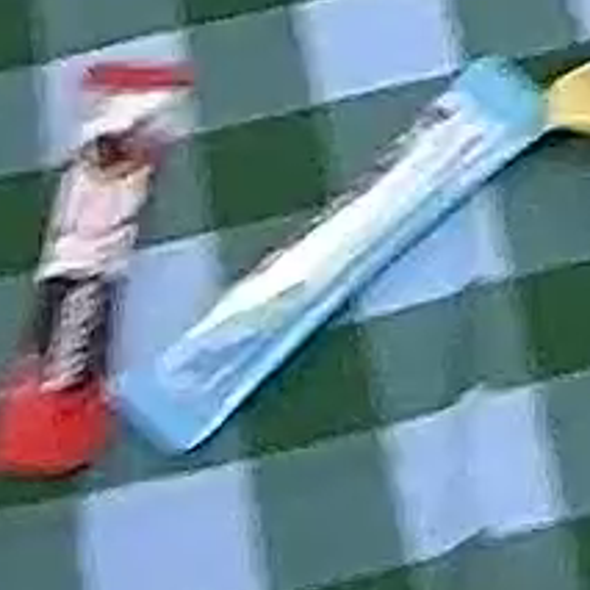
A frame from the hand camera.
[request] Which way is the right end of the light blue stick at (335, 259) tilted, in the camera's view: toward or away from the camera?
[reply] away
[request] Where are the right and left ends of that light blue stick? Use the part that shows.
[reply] (529, 75) and (139, 440)
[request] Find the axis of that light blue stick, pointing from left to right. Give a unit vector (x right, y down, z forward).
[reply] (0.71, -0.67, 0.22)
